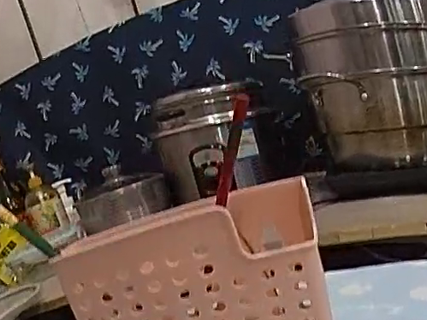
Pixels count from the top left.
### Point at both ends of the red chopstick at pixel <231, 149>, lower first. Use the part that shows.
<220, 206> and <243, 93>

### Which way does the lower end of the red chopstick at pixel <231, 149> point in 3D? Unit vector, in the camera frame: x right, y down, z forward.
x=-0.16, y=0.97, z=0.20

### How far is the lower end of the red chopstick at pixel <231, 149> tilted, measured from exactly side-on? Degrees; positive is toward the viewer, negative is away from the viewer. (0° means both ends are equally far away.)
-10

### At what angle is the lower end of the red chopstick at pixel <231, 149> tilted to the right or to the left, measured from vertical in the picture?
12° left

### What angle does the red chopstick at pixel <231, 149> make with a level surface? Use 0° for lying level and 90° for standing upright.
63°

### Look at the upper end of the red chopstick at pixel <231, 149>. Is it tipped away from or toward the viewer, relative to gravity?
toward

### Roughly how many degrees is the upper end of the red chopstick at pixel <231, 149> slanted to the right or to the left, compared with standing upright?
26° right

